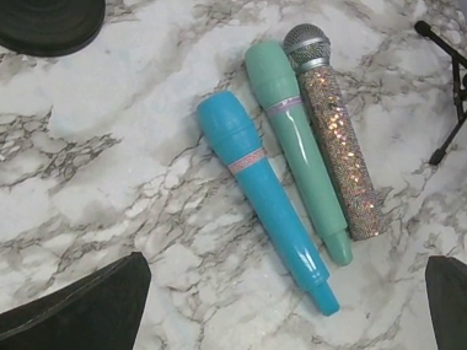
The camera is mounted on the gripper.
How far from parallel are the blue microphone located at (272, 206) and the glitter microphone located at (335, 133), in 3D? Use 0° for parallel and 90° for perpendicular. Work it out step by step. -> Ends: lower (334, 312); upper (209, 97)
Axis, upper to lower (right, down, forward): (0.50, 0.87, 0.05)
Other ends: upper (298, 25); lower (371, 236)
Other axis, lower to upper: (-0.33, -0.94, 0.07)
Result: 13°.
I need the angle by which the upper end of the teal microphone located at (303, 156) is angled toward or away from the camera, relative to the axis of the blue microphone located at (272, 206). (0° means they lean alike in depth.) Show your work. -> Ends: upper (259, 42); lower (345, 265)
Axis, lower to upper (right, down, forward): (-0.37, -0.93, 0.02)
Other ends: upper (209, 97); lower (334, 312)
Other axis, lower to upper: (-0.50, -0.87, -0.05)
Result: Away from the camera by 5°.
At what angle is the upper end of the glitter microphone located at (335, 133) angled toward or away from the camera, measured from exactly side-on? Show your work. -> Ends: upper (298, 25); lower (371, 236)
Axis, lower to upper (right, down, forward): (-0.33, -0.94, 0.07)
Result: Away from the camera by 5°.
